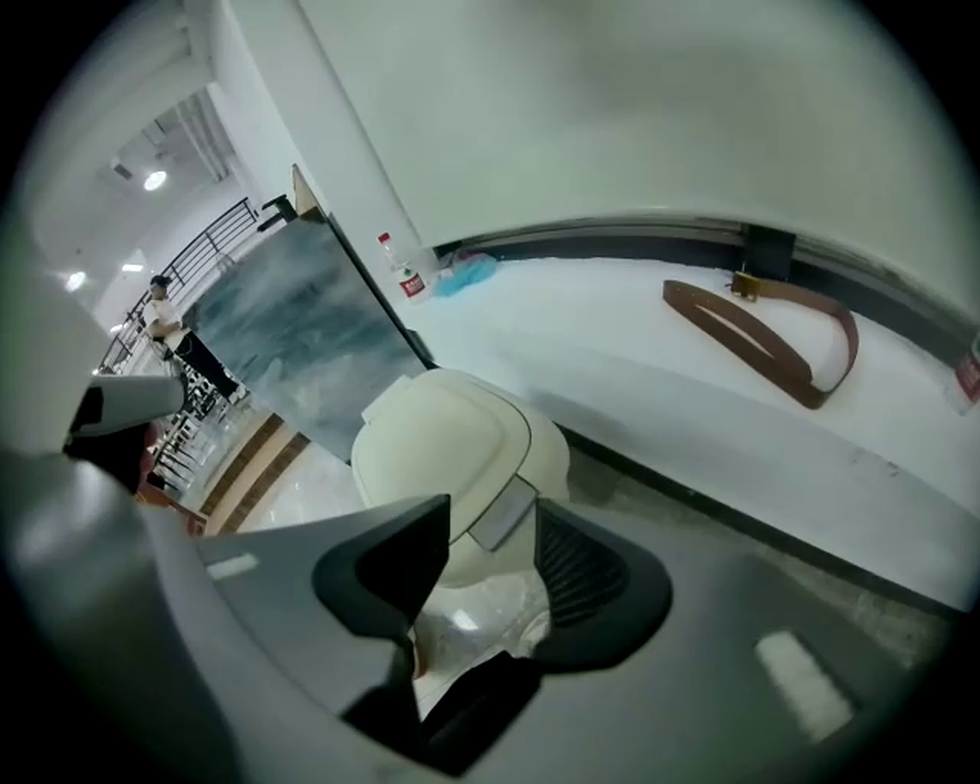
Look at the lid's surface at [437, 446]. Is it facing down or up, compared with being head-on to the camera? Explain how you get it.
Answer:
Normal (right, down, forward): [-0.36, -0.65, -0.67]
Result: Up
